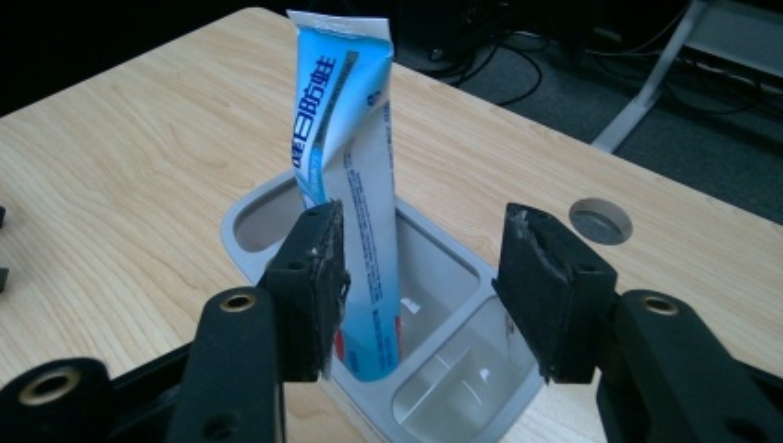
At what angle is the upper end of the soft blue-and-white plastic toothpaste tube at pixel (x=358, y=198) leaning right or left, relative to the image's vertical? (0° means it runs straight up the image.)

left by 8°

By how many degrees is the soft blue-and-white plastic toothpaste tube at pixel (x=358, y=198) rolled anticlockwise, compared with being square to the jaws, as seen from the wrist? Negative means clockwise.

6

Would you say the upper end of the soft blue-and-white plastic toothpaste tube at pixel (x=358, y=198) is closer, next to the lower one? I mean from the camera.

yep

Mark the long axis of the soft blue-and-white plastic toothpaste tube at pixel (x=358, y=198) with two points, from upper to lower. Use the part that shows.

(x=330, y=8) and (x=384, y=378)

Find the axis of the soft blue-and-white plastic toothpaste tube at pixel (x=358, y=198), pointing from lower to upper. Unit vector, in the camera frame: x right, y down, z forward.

[-0.09, -0.85, -0.52]

